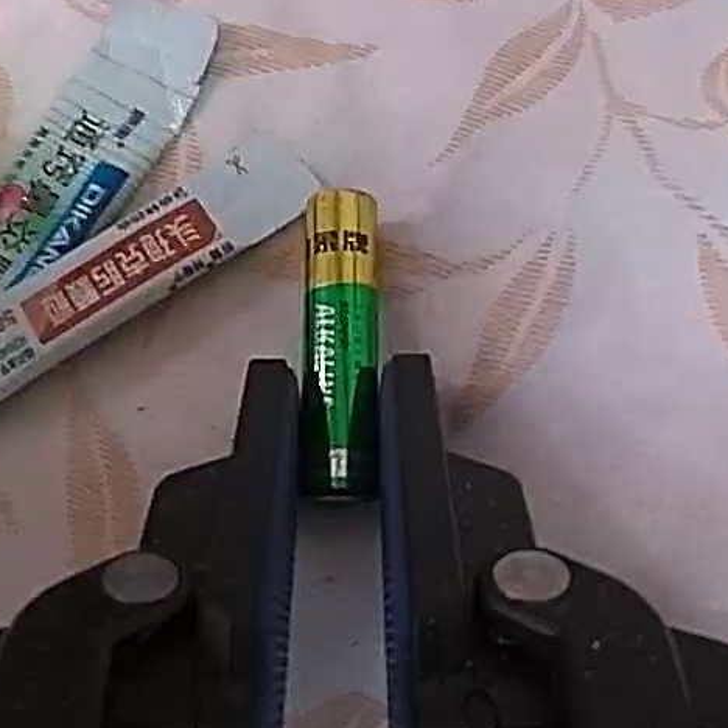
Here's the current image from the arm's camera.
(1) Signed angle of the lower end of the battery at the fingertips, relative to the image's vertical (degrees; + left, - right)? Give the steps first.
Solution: Ends: lower (341, 500); upper (340, 189)
Result: 0
